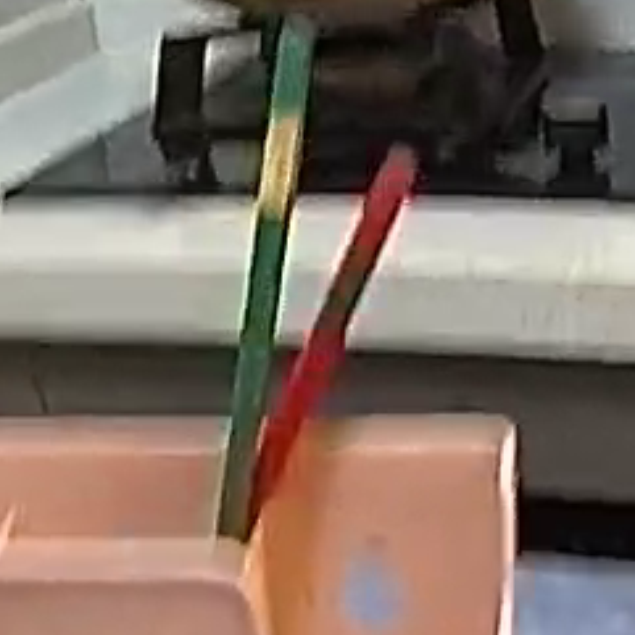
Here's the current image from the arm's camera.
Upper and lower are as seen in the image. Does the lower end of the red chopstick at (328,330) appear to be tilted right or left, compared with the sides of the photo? left
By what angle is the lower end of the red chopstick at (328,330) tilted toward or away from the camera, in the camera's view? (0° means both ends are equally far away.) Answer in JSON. {"direction": "away", "degrees": 2}
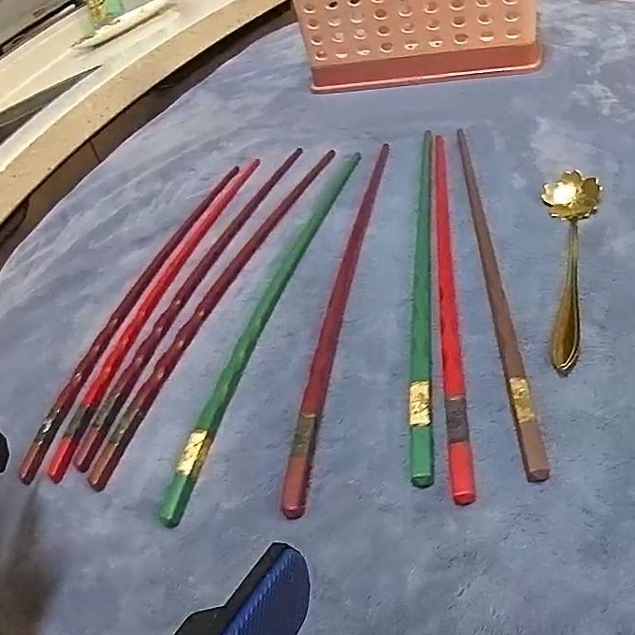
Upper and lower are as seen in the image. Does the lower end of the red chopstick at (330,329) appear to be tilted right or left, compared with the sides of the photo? left
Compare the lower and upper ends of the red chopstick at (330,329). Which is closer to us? lower
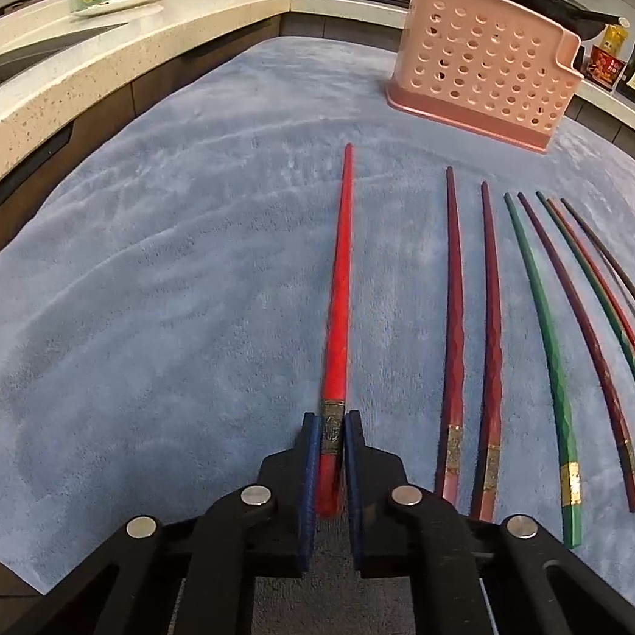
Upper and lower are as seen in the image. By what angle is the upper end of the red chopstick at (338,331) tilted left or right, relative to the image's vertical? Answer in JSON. {"direction": "right", "degrees": 3}
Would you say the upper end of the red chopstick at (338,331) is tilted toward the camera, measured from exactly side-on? nope
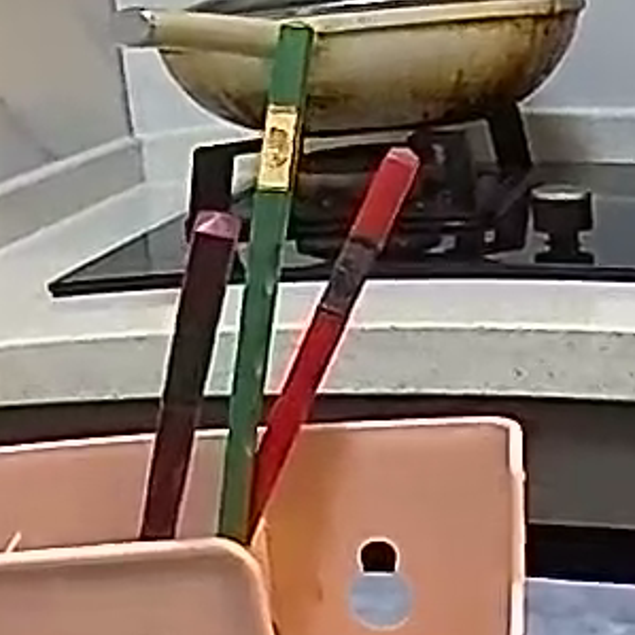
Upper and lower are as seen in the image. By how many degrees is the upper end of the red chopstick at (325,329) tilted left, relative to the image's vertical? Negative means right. -24
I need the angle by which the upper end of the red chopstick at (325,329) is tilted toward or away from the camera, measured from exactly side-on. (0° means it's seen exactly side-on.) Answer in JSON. {"direction": "toward", "degrees": 3}
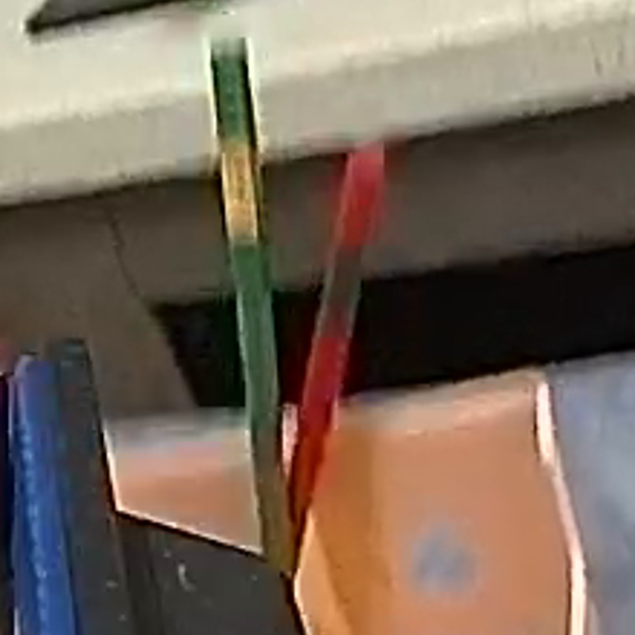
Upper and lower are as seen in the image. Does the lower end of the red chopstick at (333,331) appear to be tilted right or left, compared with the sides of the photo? left
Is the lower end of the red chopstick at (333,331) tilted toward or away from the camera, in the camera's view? away
